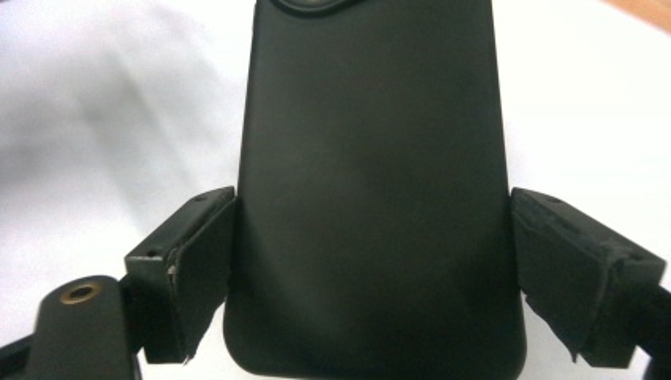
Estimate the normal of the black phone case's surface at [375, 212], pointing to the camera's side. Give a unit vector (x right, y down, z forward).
[-0.05, -0.16, -0.99]

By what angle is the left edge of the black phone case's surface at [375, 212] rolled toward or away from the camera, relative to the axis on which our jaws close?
4 degrees away from the camera.

